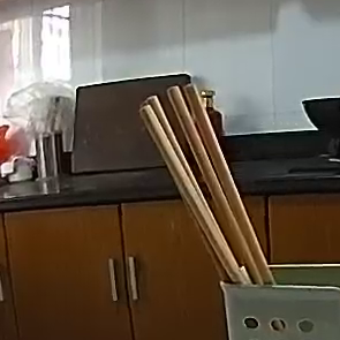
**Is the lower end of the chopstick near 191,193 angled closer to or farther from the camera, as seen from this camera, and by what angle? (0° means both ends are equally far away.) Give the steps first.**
Ends: lower 240,286; upper 144,100
Axis, upper to lower (right, down, forward): [0.46, 0.87, 0.21]
Result: 15 degrees farther from the camera.

